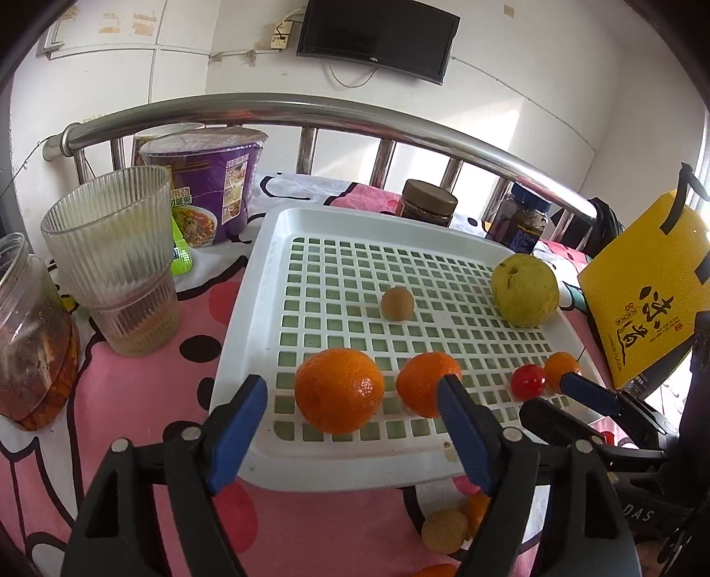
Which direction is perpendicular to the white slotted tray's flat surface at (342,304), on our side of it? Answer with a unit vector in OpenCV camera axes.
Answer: (0.21, -0.74, -0.63)
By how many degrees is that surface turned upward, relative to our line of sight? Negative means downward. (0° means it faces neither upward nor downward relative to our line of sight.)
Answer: 46
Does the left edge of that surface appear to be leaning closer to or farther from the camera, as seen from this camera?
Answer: closer
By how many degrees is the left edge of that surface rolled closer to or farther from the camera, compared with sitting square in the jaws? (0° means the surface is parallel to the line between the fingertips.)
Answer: closer by 11 degrees
